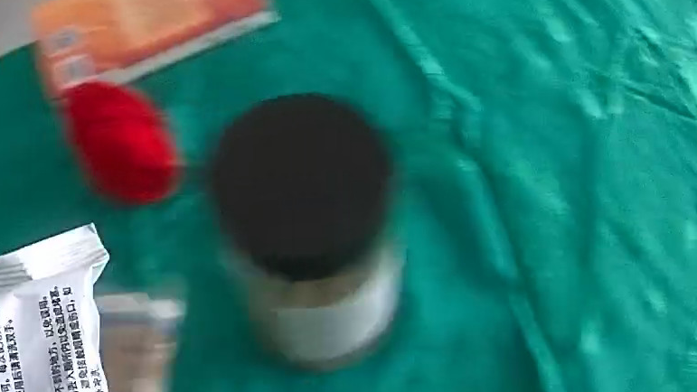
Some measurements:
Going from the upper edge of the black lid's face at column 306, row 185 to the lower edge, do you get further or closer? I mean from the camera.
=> Closer
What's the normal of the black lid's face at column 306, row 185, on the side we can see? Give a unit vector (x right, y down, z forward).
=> (-0.01, -0.60, -0.80)
